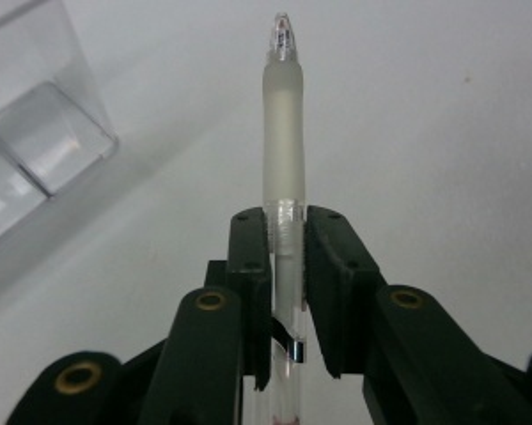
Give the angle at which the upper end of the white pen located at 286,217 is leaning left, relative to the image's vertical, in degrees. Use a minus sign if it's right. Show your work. Ends: upper 281,14; lower 290,424
Result: 1
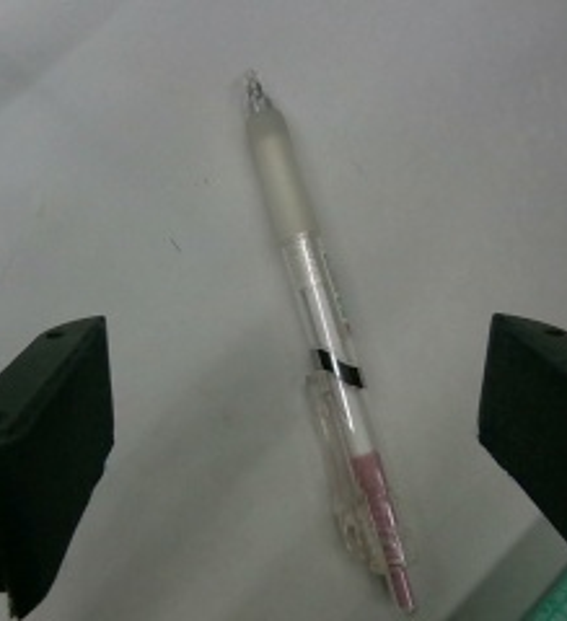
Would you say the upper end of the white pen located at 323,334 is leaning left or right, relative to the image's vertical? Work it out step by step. Ends: upper 258,71; lower 392,615
Result: Left
